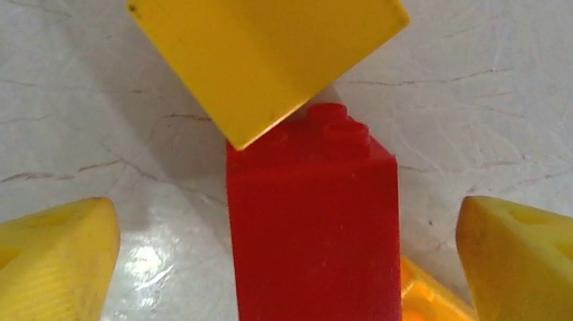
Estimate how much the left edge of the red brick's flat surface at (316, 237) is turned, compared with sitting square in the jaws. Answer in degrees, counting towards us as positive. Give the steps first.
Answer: Normal (right, down, forward): x=0.10, y=0.30, z=-0.95
Line between the fingertips: x=1.00, y=-0.01, z=0.00
Result: 5
